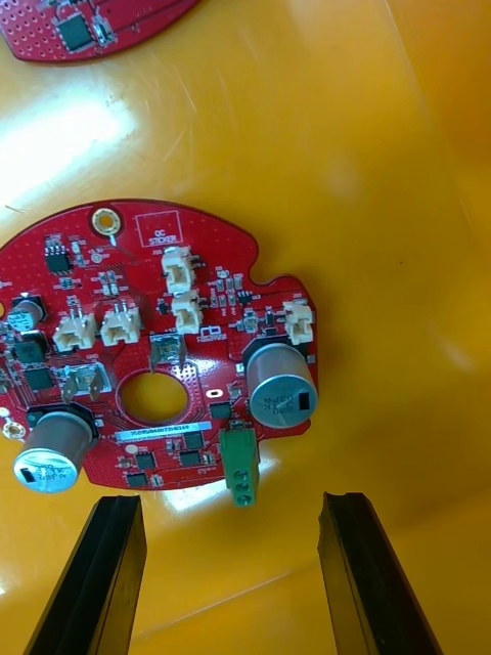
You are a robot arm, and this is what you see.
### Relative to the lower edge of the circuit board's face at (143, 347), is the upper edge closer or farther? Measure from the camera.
Closer.

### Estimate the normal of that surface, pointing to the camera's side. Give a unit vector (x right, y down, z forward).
(0.07, 0.48, -0.87)

